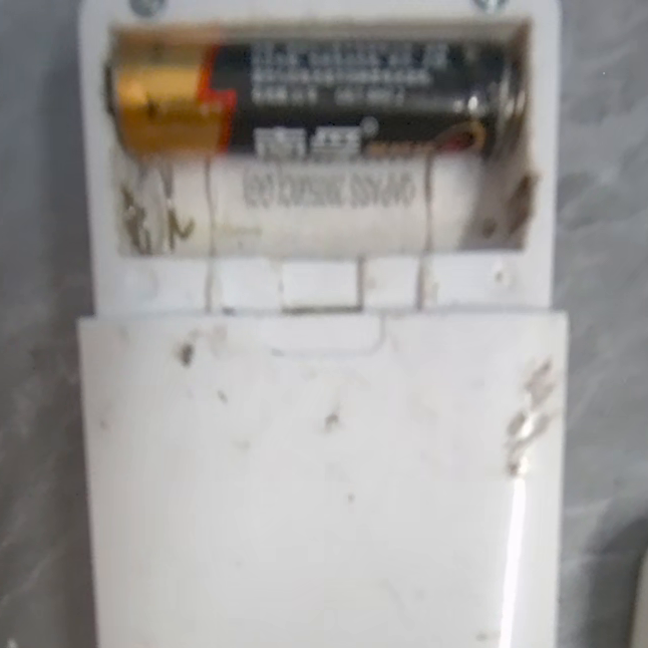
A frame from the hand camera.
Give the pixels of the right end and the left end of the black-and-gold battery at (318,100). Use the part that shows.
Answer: (526,94) and (109,105)
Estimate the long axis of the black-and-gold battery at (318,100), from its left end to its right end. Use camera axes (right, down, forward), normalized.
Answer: (1.00, -0.02, -0.03)
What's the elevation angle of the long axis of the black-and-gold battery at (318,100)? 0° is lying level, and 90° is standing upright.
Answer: 5°
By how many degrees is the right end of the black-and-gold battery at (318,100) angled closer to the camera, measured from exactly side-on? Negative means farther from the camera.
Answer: 2
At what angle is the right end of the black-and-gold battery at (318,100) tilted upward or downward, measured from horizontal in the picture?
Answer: 2° upward
